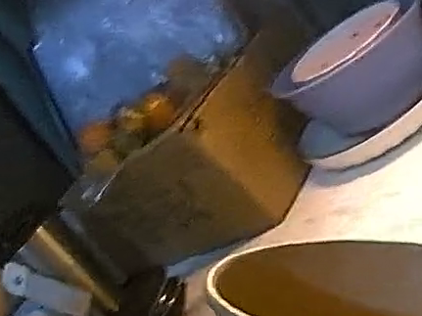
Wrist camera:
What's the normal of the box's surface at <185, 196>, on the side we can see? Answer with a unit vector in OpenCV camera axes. [-0.33, 0.61, -0.72]
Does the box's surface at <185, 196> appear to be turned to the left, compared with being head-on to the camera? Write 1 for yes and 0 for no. 1
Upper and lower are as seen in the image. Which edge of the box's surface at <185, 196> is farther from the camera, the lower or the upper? the lower edge
